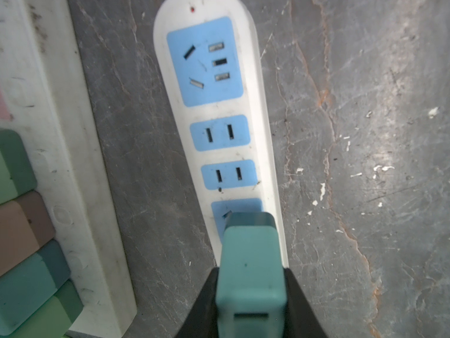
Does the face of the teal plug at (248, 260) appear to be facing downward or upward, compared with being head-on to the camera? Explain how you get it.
Normal (right, down, forward): x=-0.12, y=-0.87, z=-0.48
Result: Upward
